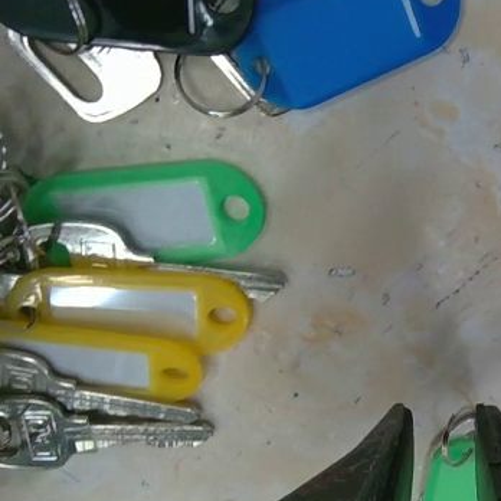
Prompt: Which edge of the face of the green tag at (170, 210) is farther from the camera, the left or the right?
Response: Left

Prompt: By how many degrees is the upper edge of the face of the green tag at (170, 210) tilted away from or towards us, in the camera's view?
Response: Towards by 17 deg

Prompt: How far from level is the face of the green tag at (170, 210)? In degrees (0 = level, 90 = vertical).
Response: 4 deg

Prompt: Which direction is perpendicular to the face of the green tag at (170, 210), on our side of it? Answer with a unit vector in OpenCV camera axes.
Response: (-0.10, 0.34, -0.94)

